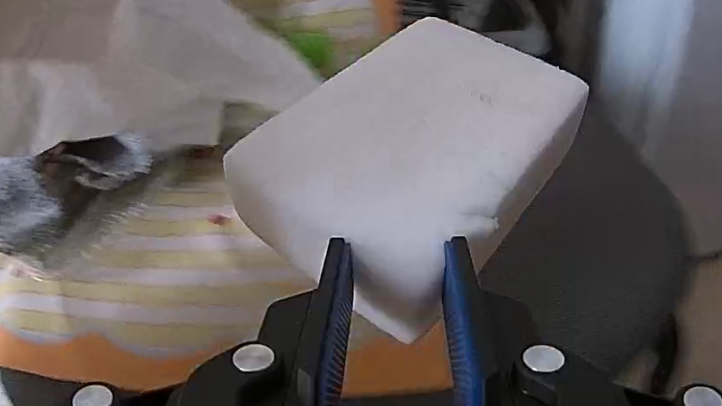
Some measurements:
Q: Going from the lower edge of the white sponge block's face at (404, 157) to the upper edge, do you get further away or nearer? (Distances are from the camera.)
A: further away
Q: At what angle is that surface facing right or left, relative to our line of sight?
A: left by 4°
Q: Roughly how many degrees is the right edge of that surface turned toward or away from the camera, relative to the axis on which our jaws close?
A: toward the camera by 4°
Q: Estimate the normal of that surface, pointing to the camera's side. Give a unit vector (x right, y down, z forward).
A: x=-0.10, y=-0.65, z=-0.75
